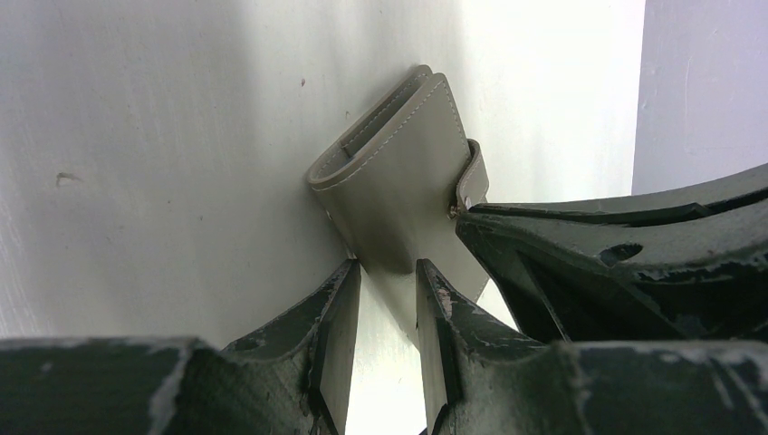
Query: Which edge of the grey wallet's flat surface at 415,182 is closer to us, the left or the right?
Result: The left edge
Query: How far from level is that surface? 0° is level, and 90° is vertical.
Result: 6°
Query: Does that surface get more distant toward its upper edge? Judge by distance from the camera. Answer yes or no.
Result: No
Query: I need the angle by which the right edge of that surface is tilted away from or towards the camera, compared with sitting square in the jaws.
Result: 41° away from the camera
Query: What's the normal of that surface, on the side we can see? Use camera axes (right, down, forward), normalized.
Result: (0.65, 0.19, -0.73)
